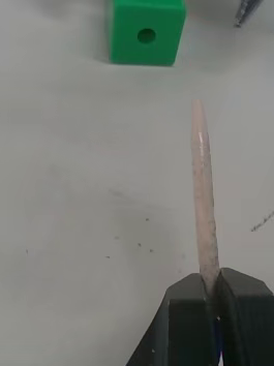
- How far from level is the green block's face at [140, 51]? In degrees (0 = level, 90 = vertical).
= 89°
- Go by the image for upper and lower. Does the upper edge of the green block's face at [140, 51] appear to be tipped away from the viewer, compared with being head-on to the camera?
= no
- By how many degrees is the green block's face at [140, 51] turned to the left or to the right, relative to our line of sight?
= right by 5°
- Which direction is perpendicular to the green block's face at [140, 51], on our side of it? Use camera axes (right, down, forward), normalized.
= [0.07, 0.85, -0.53]
